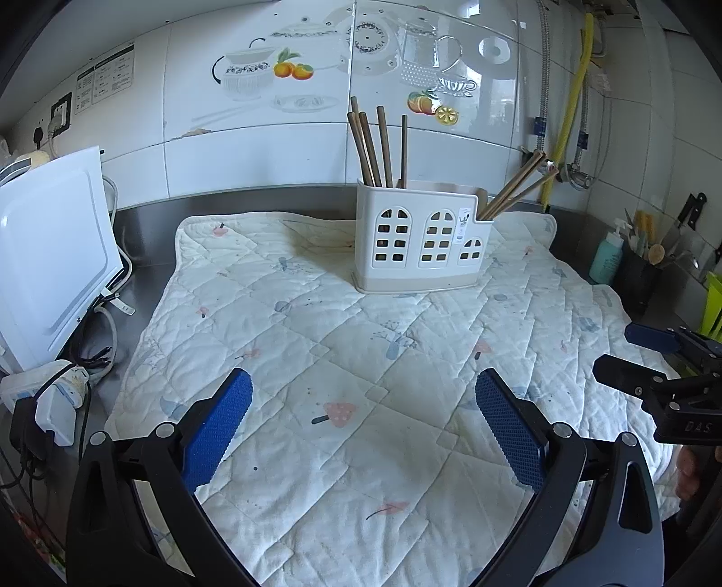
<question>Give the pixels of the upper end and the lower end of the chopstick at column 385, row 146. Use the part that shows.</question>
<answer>column 379, row 105 and column 390, row 187</answer>
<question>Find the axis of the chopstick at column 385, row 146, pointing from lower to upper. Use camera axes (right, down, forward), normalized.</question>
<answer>(-0.15, -0.61, -0.77)</answer>
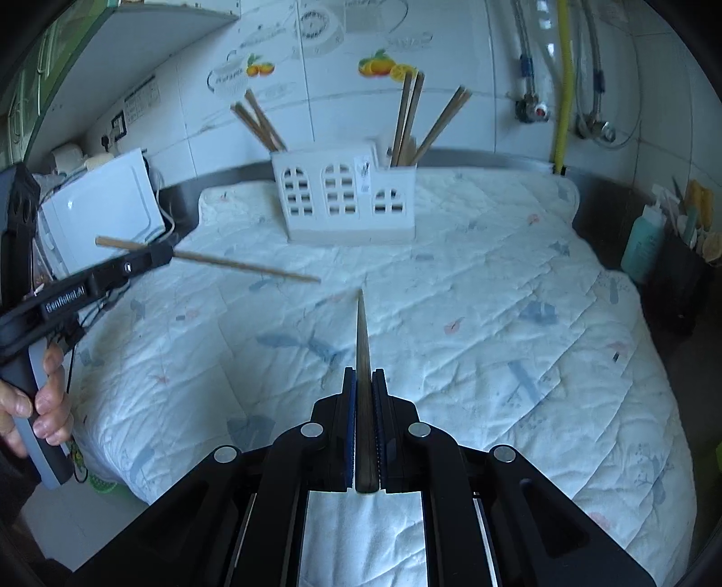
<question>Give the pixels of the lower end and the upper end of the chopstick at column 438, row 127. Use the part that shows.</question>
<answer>column 410, row 166 and column 466, row 89</answer>
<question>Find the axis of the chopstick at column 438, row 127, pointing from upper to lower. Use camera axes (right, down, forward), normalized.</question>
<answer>(-0.33, 0.36, 0.87)</answer>
